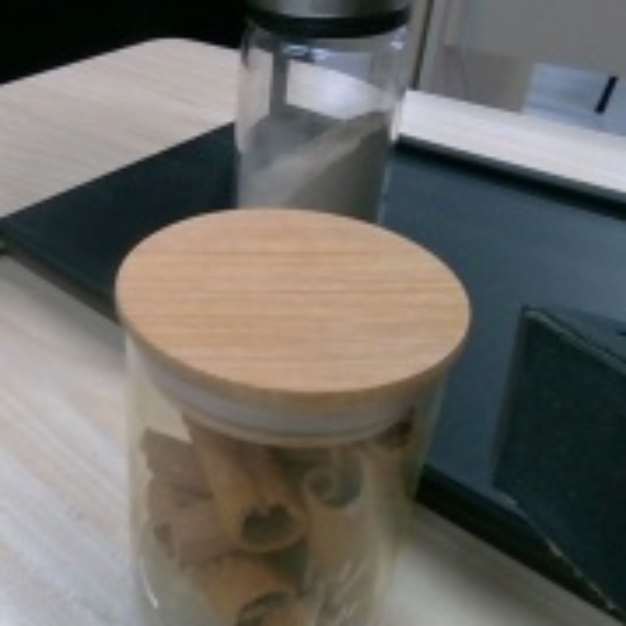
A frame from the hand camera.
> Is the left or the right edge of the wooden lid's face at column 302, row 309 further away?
Right
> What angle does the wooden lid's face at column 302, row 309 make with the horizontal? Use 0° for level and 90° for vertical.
1 deg
